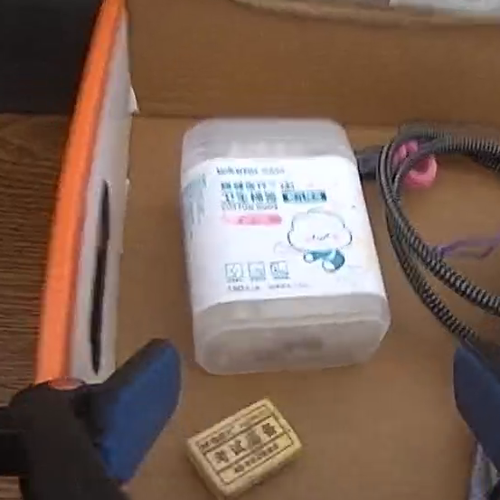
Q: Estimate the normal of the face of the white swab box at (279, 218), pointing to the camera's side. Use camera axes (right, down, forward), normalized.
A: x=0.09, y=-0.53, z=-0.85
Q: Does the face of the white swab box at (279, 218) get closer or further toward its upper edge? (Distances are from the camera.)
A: Further
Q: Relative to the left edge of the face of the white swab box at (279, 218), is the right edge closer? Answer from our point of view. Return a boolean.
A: False
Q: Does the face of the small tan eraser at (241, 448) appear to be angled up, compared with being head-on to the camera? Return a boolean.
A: True
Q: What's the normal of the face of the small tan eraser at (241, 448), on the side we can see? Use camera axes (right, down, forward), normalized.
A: x=0.12, y=-0.56, z=-0.82
